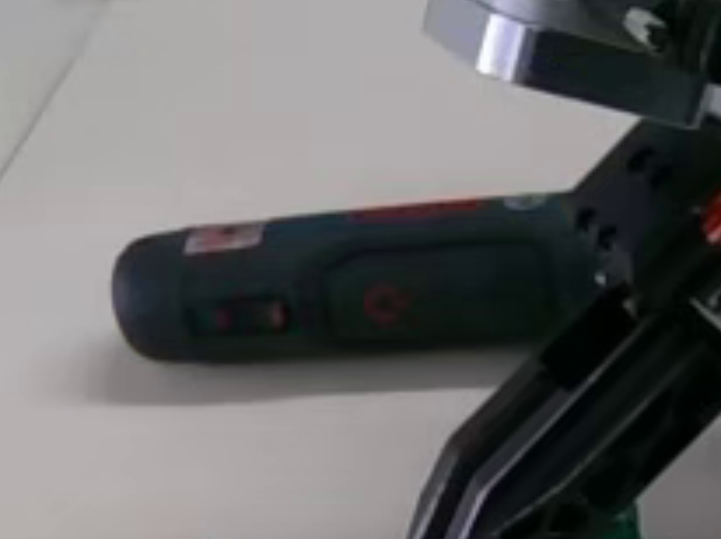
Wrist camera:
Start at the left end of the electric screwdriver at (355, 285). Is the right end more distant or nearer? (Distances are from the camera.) nearer
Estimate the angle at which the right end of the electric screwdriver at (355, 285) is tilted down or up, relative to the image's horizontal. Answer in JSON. {"direction": "up", "degrees": 4}
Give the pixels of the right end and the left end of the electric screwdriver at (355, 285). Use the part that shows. (593, 270) and (112, 300)
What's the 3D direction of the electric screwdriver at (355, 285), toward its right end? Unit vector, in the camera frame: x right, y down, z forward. (0.96, -0.07, -0.28)
